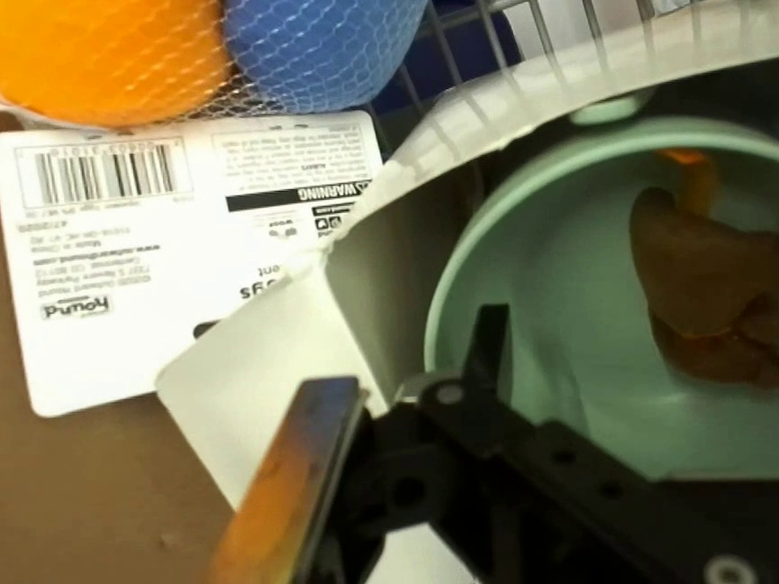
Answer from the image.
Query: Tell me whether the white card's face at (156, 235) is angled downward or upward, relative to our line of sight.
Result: up
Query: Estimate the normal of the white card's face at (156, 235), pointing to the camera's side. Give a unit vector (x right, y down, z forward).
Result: (0.22, -0.22, -0.95)
